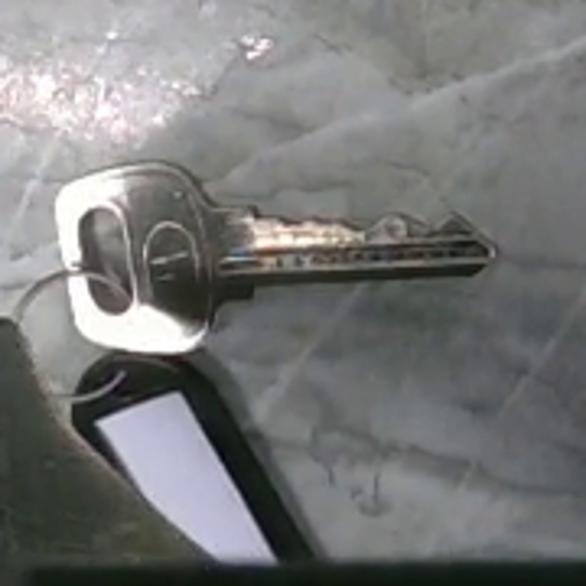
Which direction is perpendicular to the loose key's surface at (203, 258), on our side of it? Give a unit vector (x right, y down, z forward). x=-0.23, y=0.35, z=-0.91
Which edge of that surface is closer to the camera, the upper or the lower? The upper edge
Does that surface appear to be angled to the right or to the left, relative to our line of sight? To the left
